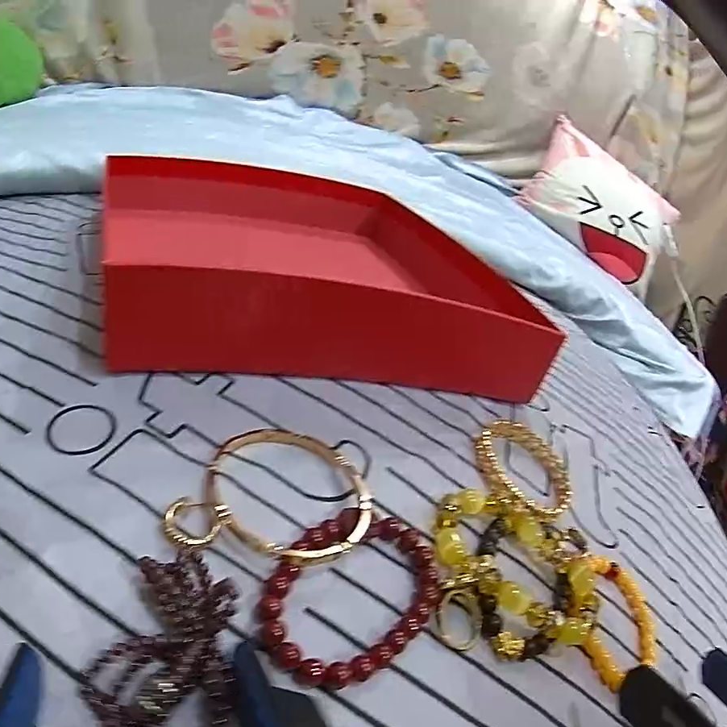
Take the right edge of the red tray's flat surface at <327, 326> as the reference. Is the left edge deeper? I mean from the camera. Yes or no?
No

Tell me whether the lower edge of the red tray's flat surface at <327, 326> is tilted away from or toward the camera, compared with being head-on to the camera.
Away from the camera

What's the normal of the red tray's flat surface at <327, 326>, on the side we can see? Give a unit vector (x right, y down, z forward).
[0.35, 0.60, -0.72]

